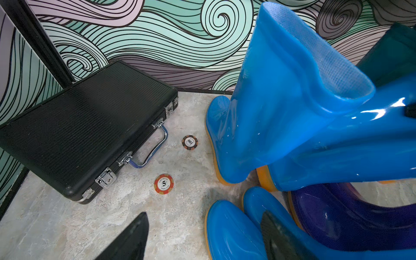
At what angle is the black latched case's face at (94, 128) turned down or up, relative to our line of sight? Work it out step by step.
Normal (right, down, forward): x=0.16, y=-0.58, z=-0.80
Result: up by 39°
